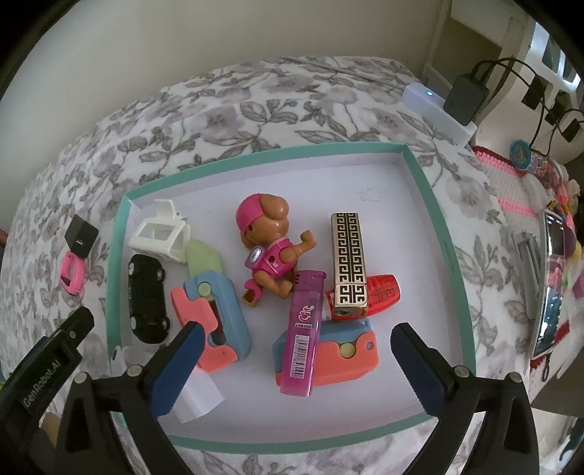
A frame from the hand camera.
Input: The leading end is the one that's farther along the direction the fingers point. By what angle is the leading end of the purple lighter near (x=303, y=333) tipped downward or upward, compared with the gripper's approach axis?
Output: 57° up
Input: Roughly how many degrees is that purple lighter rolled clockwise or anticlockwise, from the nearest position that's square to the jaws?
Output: 8° clockwise
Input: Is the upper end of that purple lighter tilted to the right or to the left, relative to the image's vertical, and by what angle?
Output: 7° right
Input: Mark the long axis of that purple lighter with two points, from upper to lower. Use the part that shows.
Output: (x=310, y=270) and (x=294, y=395)
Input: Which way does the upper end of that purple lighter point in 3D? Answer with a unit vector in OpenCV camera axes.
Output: x=0.13, y=-0.91, z=0.39
